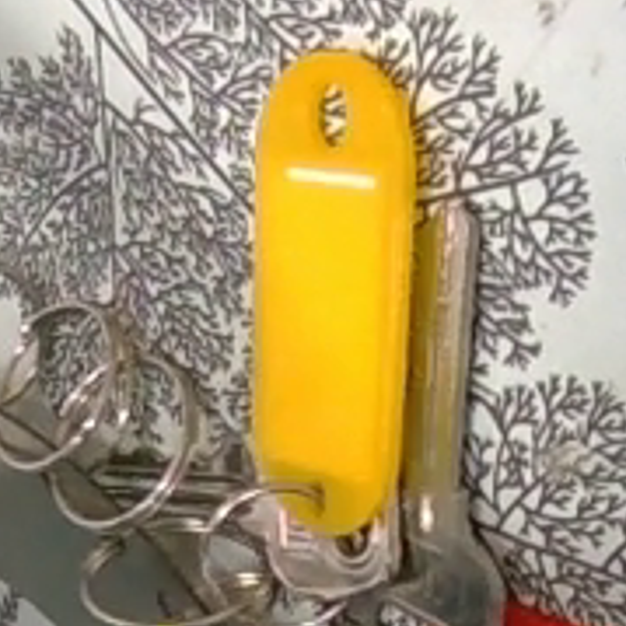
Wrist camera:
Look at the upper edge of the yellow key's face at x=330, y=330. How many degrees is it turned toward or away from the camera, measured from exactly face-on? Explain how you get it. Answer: Normal (right, down, forward): (-0.64, 0.12, -0.76)
Result: toward the camera by 9°
